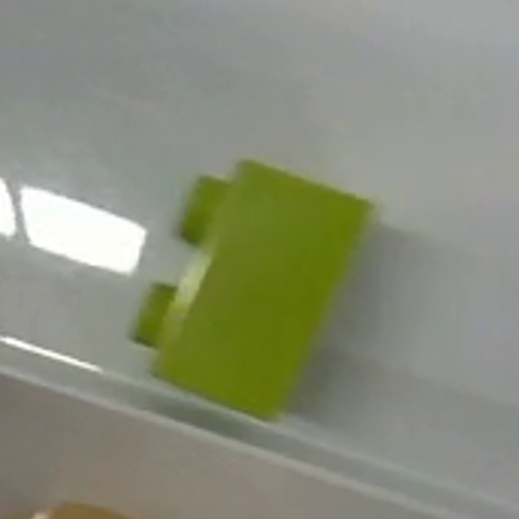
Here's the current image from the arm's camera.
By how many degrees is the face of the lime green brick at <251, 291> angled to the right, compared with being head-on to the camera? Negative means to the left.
-1

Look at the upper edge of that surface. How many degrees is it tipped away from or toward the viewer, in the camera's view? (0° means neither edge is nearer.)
away by 4 degrees

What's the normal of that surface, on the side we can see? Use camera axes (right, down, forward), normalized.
(-0.01, -0.09, -1.00)

